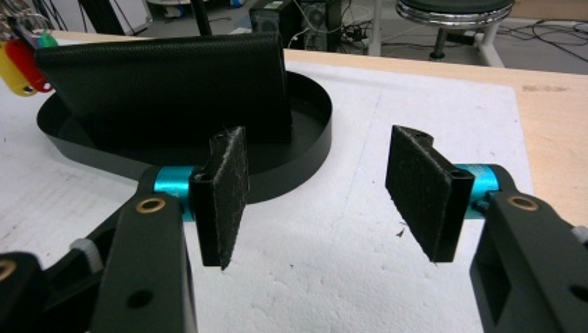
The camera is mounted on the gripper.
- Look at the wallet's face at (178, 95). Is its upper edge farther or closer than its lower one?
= closer
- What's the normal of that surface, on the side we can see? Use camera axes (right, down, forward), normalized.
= x=-0.05, y=0.71, z=-0.71
